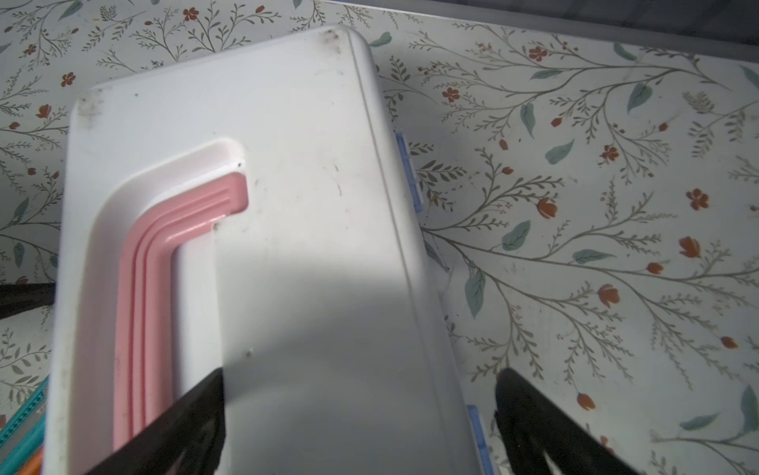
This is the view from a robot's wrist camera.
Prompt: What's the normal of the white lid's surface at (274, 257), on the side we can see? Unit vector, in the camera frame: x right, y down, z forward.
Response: [-0.04, -0.23, -0.97]

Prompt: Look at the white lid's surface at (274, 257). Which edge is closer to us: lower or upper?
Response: Lower

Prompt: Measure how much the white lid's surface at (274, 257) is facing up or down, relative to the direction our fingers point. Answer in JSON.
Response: {"direction": "up", "degrees": 41}

